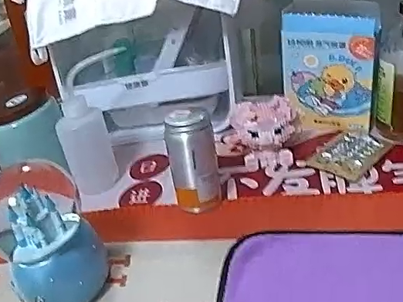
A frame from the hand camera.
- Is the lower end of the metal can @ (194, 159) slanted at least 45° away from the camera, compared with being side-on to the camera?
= No
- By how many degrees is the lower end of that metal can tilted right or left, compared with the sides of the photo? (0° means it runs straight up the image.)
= Right by 9°
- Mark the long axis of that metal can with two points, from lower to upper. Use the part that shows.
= (202, 211) and (186, 107)
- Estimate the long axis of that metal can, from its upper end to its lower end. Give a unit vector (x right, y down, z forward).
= [0.15, 0.91, 0.38]
